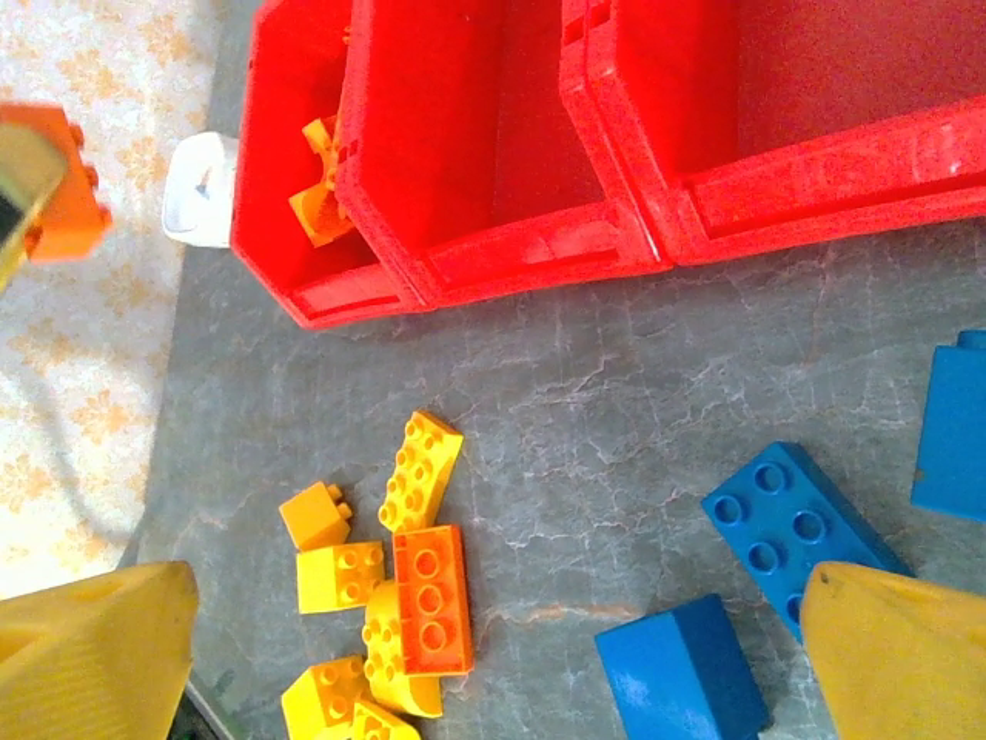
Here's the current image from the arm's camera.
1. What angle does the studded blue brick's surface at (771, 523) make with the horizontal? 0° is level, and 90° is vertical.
2°
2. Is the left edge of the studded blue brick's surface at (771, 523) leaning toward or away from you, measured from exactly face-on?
away
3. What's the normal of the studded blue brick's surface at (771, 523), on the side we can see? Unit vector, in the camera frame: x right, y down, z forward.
x=-0.69, y=-0.14, z=-0.71
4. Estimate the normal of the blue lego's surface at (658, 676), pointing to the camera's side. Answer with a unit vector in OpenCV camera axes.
x=-0.70, y=-0.11, z=-0.71
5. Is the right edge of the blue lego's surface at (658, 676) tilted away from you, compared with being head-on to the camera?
no
